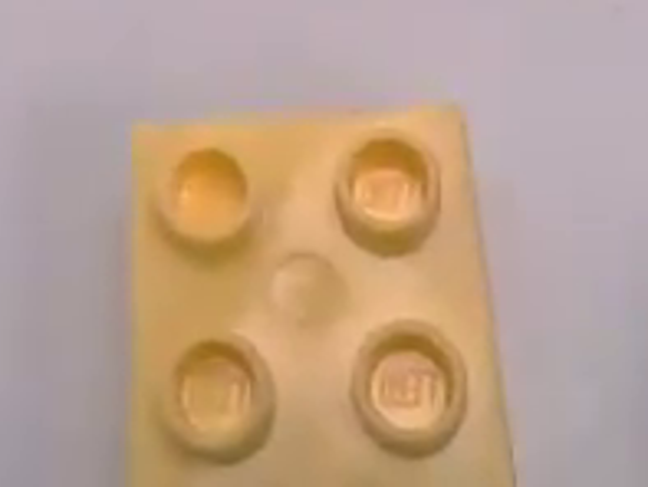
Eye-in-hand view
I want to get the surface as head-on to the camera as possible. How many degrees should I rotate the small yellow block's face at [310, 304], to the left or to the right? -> Turn it 2° right
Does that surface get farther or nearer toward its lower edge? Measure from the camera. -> Nearer
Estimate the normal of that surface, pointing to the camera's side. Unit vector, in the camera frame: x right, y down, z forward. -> x=-0.02, y=-0.24, z=-0.97
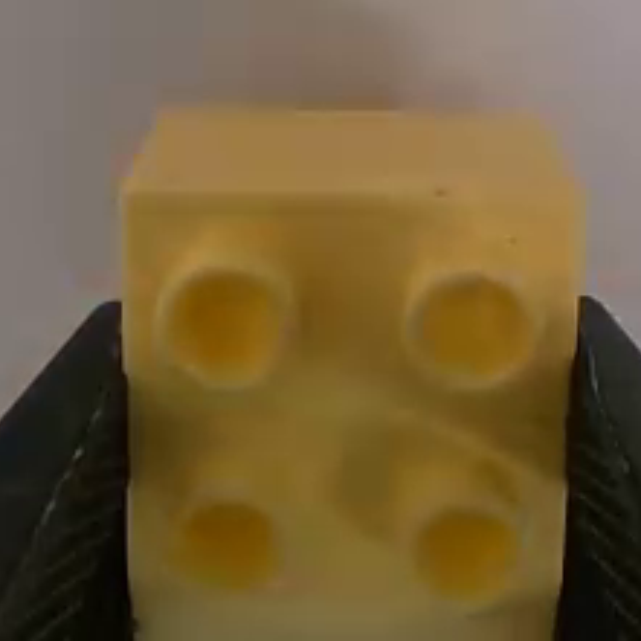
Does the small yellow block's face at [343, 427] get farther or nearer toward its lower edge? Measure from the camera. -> Farther
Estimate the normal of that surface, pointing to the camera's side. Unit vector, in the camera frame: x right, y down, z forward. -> x=-0.03, y=0.35, z=-0.94
